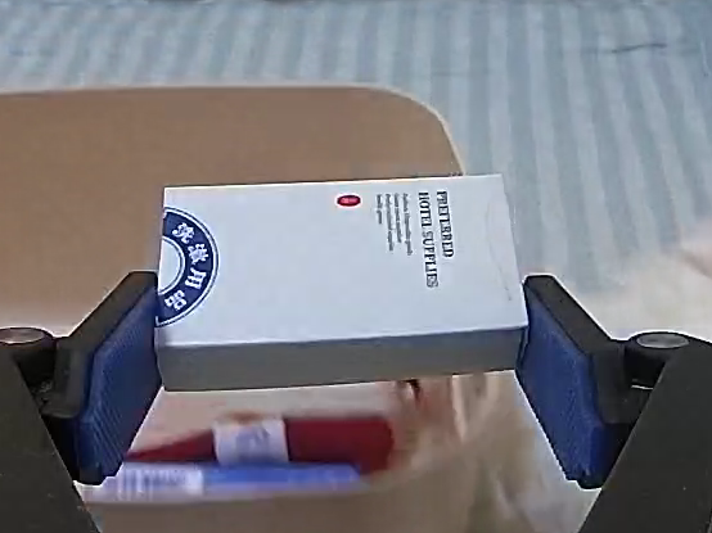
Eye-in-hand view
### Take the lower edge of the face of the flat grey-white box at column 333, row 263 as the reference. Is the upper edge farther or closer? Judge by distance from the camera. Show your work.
Normal (right, down, forward): x=-0.01, y=-0.58, z=-0.81
Result: Farther

